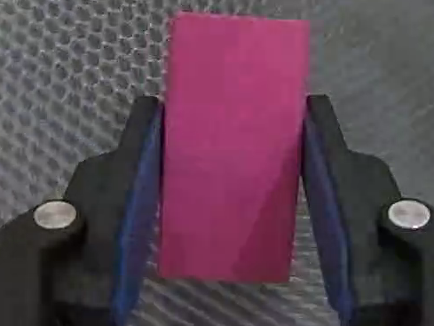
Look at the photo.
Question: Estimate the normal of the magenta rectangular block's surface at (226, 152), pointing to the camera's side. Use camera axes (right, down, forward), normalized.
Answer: (0.02, 0.17, -0.99)

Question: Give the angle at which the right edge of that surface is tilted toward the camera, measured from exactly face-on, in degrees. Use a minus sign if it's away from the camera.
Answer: -2

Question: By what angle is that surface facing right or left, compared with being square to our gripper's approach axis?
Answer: right by 2 deg

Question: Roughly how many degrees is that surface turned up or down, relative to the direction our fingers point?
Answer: up by 27 deg

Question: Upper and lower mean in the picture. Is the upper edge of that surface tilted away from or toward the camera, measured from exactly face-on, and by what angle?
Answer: toward by 8 deg

